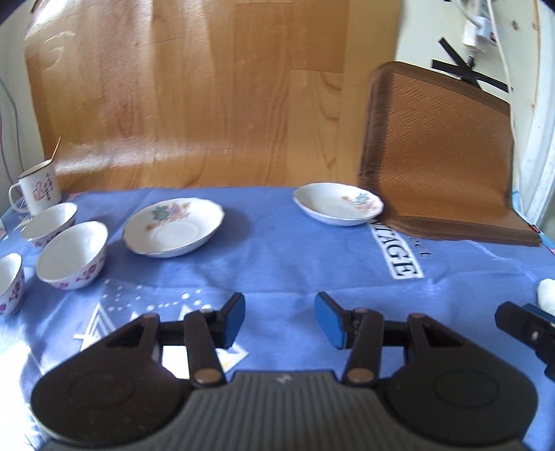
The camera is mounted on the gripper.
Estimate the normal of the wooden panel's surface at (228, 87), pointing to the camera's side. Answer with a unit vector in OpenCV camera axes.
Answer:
(-0.02, 0.55, -0.83)
